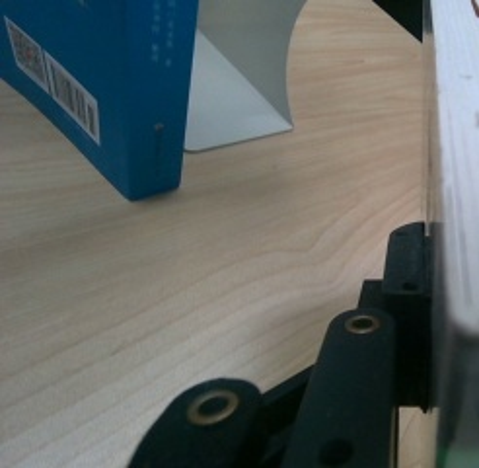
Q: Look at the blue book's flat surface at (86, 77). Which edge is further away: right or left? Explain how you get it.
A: Normal (right, down, forward): x=-0.76, y=0.43, z=-0.49
Result: Left
